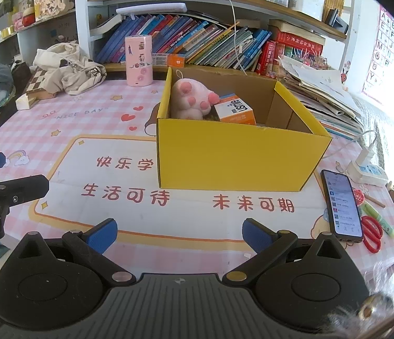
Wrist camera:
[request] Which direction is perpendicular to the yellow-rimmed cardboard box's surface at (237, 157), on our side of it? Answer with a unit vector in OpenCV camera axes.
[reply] (0.05, 0.72, -0.69)
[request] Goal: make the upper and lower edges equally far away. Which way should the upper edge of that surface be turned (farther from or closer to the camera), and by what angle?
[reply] Turn it 44° farther from the camera
